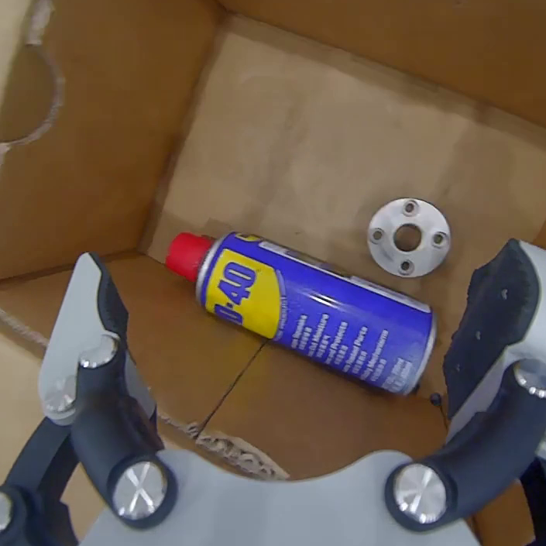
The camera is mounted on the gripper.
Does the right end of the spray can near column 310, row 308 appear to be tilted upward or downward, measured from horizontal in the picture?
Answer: downward
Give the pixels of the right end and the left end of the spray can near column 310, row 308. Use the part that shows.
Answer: column 429, row 359 and column 197, row 259
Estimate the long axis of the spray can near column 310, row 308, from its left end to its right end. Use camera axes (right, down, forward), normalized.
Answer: (0.90, 0.39, -0.22)
